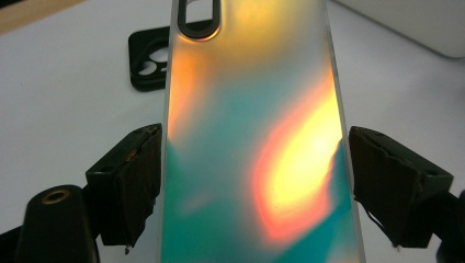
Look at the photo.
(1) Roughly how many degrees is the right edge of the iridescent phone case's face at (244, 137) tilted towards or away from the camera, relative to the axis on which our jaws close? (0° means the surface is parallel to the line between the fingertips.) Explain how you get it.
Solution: Normal (right, down, forward): (0.00, -0.27, -0.96)
Line between the fingertips: (1.00, 0.00, 0.00)
Result: 0°
